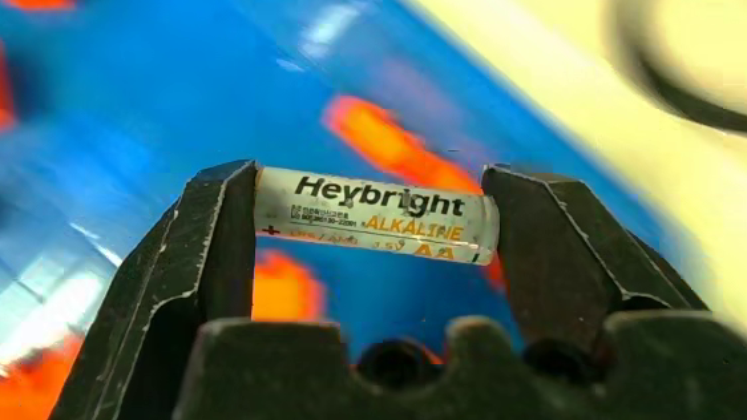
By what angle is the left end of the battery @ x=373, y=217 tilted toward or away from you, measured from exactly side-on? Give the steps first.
Ends: left x=254, y=196; right x=497, y=239
Axis, right to left (right, down, forward): (-0.98, -0.17, -0.04)
Result: Toward by 3 degrees
